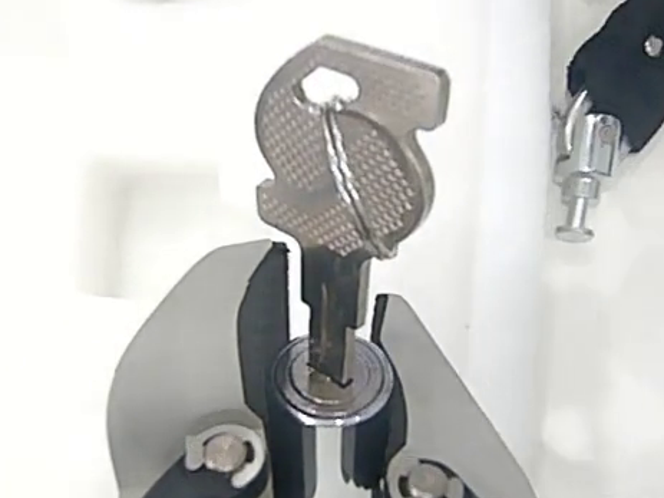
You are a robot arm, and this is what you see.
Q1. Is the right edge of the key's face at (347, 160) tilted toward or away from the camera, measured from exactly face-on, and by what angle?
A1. Toward by 10°.

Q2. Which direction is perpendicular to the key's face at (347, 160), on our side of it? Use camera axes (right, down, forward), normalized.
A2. x=-0.19, y=0.25, z=-0.95

